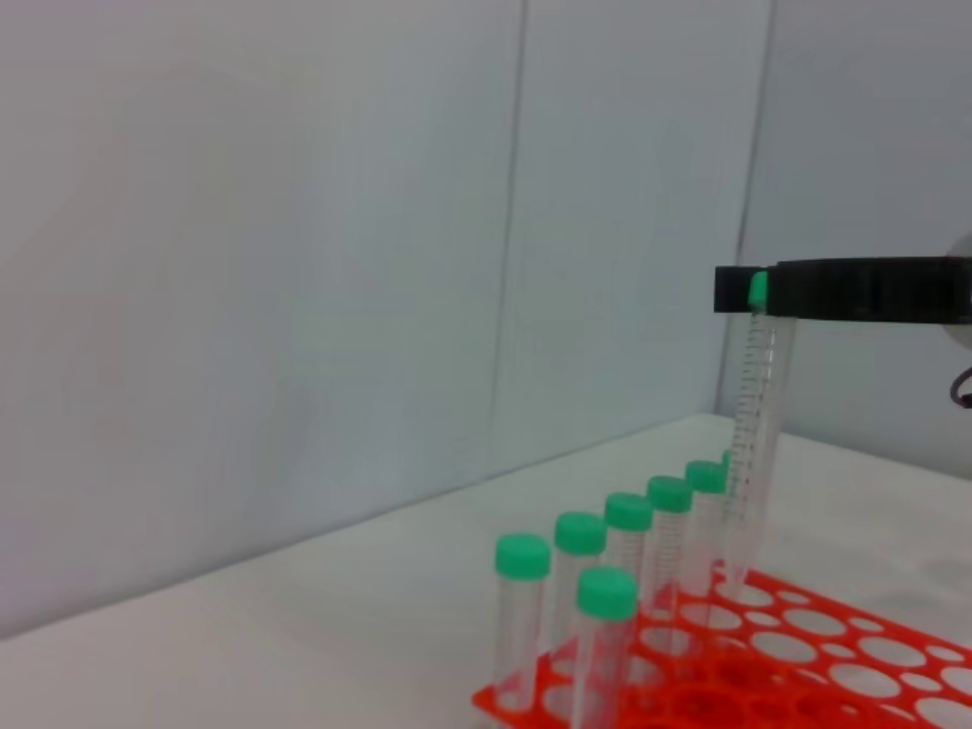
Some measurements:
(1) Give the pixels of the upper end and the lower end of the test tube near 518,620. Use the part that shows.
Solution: 522,534 and 513,710
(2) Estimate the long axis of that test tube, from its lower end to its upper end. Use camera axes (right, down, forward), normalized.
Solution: (0.04, -0.97, -0.25)
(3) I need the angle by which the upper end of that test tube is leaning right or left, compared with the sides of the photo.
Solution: Right by 3°.
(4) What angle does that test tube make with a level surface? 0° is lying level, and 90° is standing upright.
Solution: 87°.
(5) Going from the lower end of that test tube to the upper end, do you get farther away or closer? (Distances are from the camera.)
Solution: Closer.
